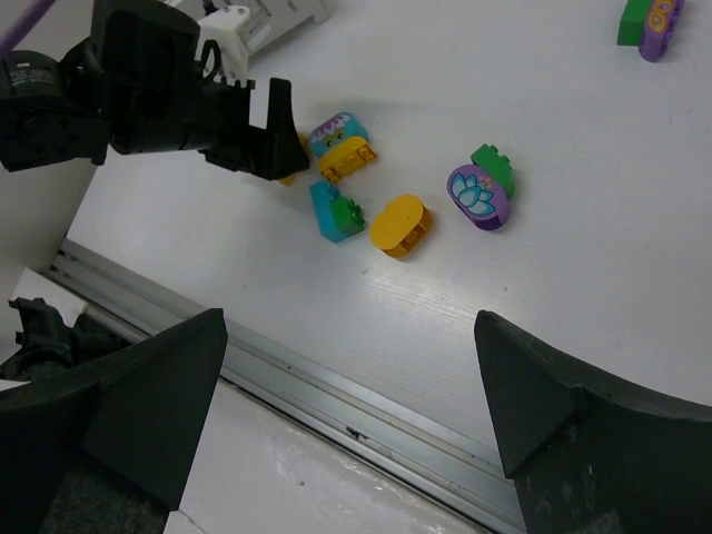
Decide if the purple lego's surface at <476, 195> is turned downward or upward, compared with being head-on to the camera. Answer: Up.
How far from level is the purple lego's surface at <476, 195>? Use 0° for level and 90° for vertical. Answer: 2°.
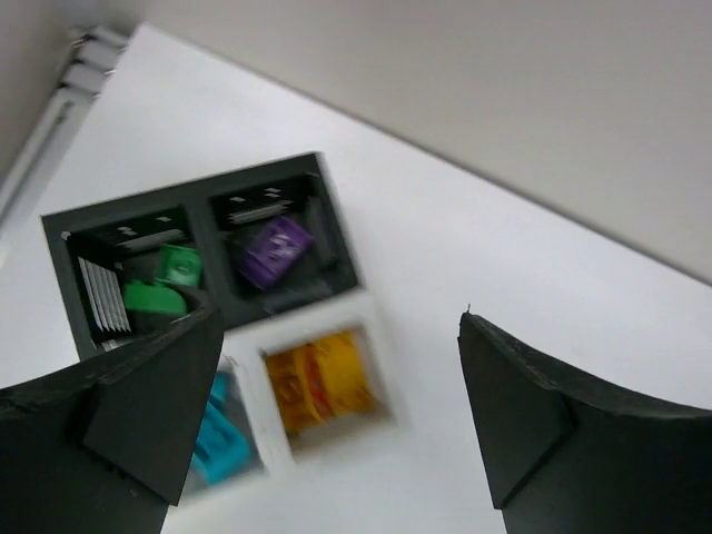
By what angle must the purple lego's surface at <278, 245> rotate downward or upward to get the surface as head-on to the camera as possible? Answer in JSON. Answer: {"turn": "down", "degrees": 13}
